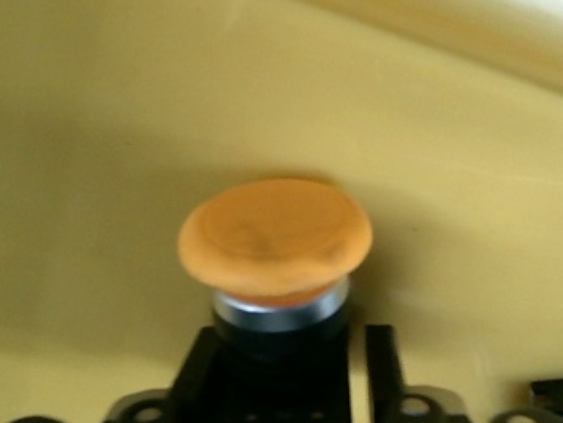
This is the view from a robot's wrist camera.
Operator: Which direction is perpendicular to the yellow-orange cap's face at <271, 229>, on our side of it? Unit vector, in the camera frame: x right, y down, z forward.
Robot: x=-0.04, y=-0.81, z=-0.59
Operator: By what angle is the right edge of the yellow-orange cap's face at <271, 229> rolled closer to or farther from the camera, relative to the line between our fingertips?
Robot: farther by 1°
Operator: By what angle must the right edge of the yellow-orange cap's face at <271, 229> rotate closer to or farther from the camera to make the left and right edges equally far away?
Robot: turn it farther from the camera by 4°
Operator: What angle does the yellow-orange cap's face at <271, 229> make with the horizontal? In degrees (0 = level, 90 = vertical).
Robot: 82°
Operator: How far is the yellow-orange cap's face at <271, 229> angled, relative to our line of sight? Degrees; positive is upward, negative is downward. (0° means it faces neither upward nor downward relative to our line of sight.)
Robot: 52
